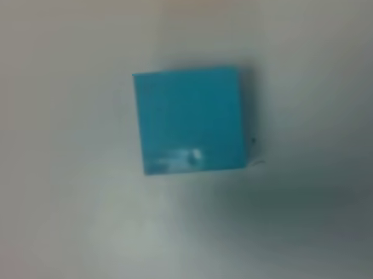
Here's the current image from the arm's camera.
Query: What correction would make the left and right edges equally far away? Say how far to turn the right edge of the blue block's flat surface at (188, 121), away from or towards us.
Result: turn it away from us by 6 deg
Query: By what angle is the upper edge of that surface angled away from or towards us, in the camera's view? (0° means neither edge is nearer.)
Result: towards us by 1 deg
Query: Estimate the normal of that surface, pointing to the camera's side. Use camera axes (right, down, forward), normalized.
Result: [-0.11, 0.05, -0.99]
